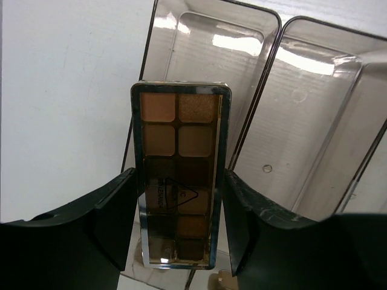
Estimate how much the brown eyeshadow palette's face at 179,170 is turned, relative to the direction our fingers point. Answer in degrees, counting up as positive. 31
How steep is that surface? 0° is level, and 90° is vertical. 9°
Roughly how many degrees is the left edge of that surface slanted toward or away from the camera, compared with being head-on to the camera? Away by 4°
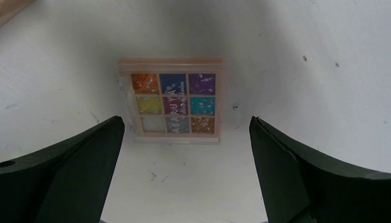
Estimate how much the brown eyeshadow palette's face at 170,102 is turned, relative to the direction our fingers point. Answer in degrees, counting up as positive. 12
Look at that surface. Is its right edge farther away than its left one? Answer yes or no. No
